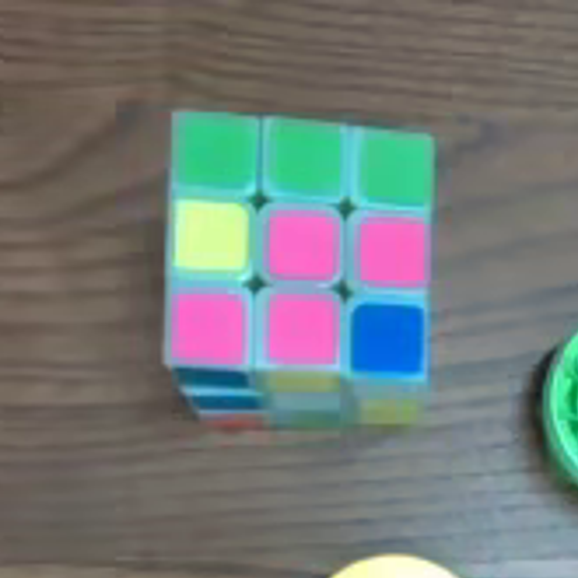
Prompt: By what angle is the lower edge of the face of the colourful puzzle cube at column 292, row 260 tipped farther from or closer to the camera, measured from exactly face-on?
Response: 19 degrees closer to the camera.

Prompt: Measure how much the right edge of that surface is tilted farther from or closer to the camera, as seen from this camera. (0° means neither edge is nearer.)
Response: 3 degrees closer to the camera.

